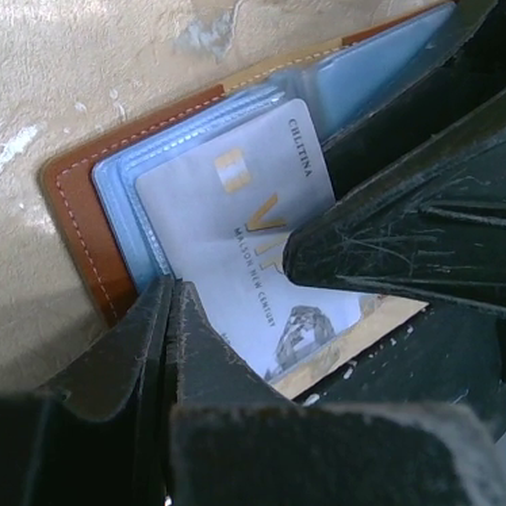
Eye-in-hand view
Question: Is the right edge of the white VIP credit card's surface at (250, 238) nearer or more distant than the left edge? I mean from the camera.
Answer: More distant.

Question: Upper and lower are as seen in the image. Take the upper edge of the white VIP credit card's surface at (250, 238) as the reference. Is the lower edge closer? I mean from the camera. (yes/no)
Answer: No.

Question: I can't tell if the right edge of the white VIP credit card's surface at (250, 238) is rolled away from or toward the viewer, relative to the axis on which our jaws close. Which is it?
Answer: Away.

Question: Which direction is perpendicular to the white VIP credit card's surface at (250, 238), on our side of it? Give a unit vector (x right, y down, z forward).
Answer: (0.49, 0.32, -0.81)

